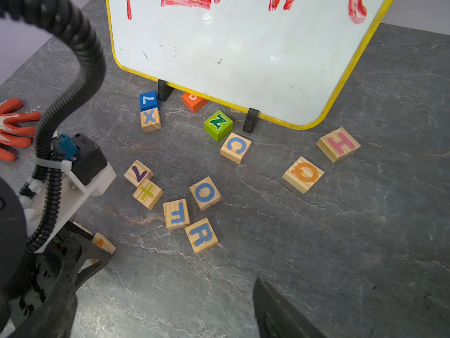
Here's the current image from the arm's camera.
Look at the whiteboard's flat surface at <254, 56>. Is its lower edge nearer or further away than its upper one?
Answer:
further away
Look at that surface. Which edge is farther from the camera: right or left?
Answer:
left
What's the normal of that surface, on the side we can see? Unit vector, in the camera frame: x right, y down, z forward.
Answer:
[-0.39, 0.49, -0.78]
